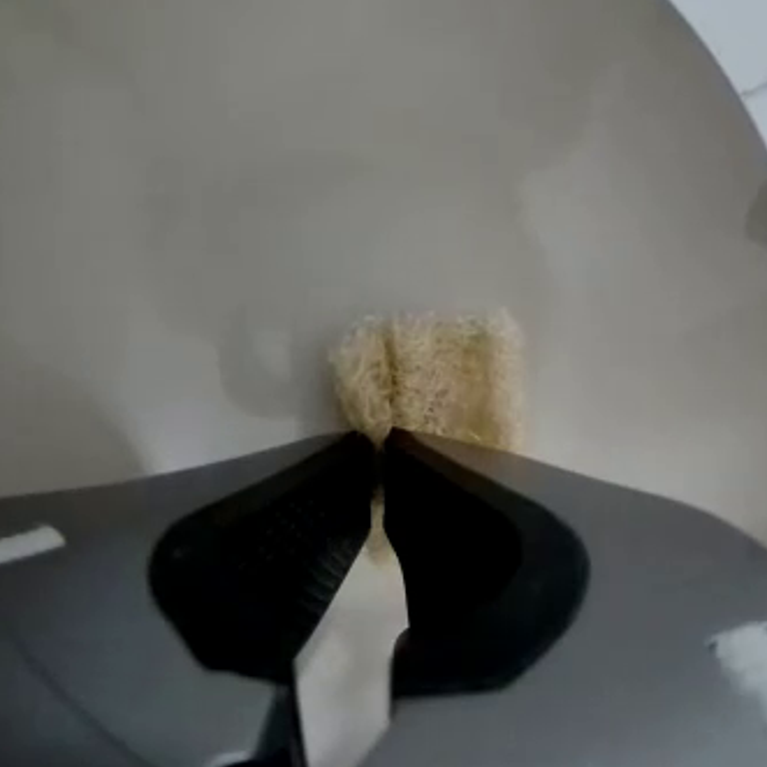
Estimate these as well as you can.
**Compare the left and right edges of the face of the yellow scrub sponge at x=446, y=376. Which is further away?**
The right edge

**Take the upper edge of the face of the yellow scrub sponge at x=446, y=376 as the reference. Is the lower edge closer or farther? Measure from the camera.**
Farther

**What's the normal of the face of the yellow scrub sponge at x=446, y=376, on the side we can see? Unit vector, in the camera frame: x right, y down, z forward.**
[0.16, 0.24, -0.96]

